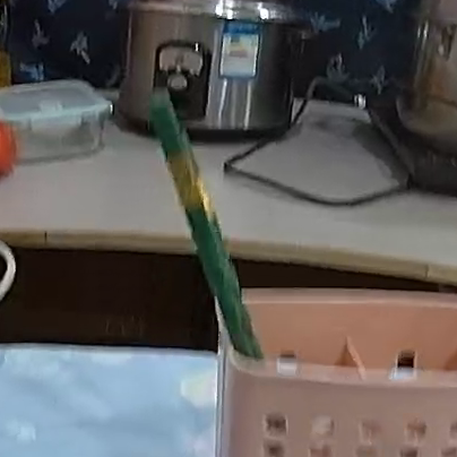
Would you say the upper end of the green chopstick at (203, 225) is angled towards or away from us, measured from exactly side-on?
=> Towards
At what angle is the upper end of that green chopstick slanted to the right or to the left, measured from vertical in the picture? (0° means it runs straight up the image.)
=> Left by 19°
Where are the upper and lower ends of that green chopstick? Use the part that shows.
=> (155, 91) and (250, 361)
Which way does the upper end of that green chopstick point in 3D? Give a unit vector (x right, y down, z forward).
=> (-0.30, -0.90, -0.31)
